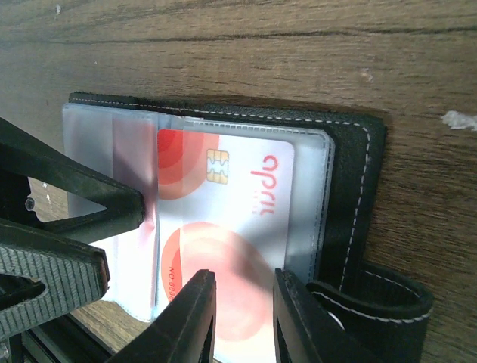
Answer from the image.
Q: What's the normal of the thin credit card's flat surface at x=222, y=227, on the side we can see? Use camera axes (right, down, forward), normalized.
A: [-0.55, 0.19, -0.82]
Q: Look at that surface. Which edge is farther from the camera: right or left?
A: Left
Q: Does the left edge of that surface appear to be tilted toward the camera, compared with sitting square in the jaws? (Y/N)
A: N
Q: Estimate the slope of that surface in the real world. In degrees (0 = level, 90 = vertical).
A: 2°
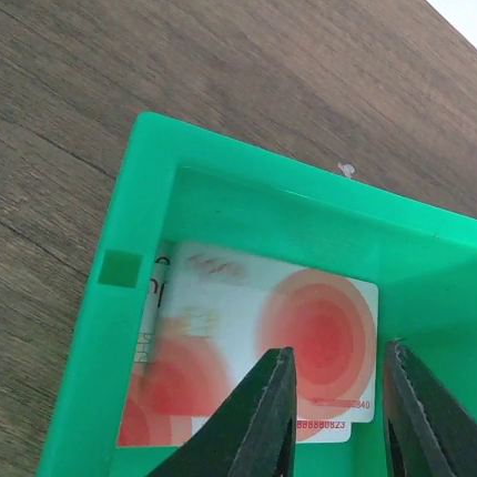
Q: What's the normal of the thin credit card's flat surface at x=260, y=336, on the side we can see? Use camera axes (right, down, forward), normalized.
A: [0.32, -0.21, -0.92]
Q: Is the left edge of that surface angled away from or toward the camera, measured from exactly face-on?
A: Toward
